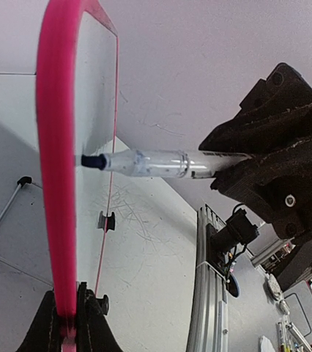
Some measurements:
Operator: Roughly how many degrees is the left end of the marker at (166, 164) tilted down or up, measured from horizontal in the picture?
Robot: 0 degrees.
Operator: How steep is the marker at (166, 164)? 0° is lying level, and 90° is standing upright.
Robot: 24 degrees.
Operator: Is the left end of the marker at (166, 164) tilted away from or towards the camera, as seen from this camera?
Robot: Towards.
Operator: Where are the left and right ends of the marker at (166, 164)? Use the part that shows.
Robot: (81, 165) and (251, 164)
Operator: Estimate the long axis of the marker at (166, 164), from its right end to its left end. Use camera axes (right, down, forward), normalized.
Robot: (-0.85, 0.02, -0.53)
